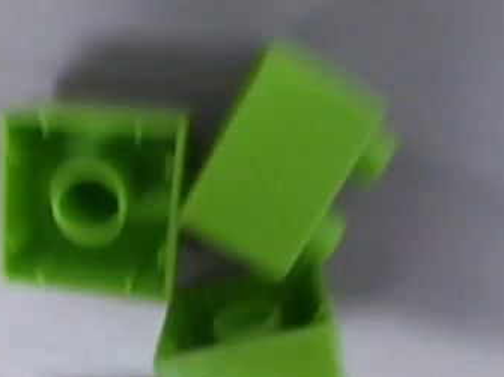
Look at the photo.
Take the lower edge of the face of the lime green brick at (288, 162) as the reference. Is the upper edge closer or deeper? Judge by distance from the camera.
closer

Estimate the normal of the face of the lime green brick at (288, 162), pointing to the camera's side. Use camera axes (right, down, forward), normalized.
x=-0.01, y=0.24, z=-0.97

